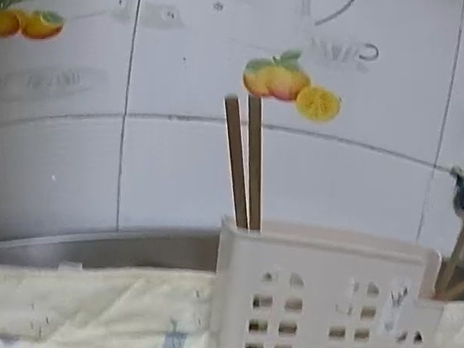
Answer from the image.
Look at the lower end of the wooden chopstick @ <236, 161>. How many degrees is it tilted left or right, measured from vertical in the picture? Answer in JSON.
{"direction": "right", "degrees": 5}
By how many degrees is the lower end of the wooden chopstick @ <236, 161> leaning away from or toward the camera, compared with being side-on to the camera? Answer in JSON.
{"direction": "away", "degrees": 25}
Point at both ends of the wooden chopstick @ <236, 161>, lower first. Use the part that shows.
<242, 229> and <231, 94>
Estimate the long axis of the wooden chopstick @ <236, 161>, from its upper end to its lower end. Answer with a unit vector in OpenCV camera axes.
[0.08, 0.90, 0.44]
